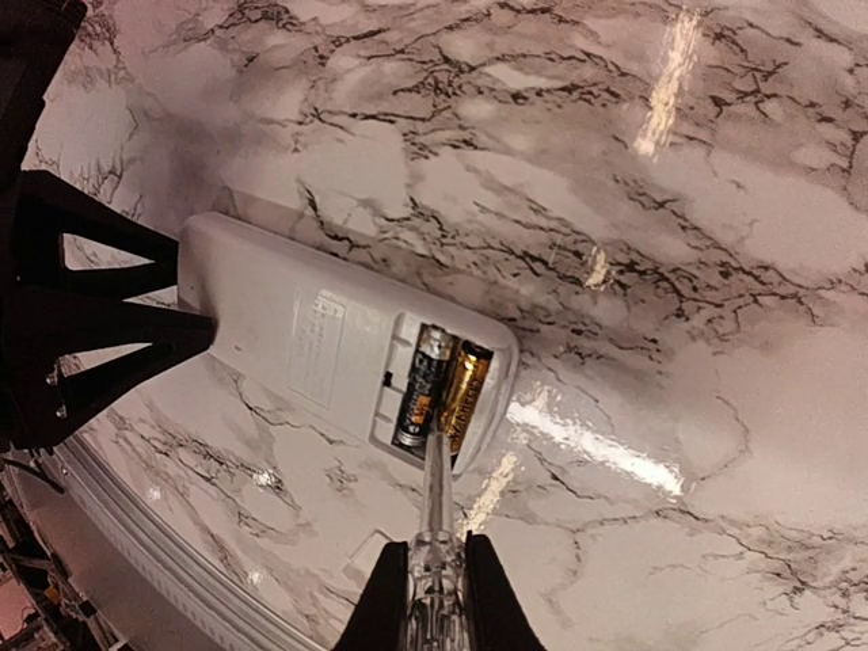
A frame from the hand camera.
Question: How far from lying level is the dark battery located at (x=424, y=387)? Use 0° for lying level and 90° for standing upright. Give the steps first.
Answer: Ends: upper (x=440, y=327); lower (x=407, y=446)
Axis, lower to upper (right, down, forward): (0.24, -0.90, -0.36)
Up: (-0.39, 0.26, -0.88)
Result: 0 deg.

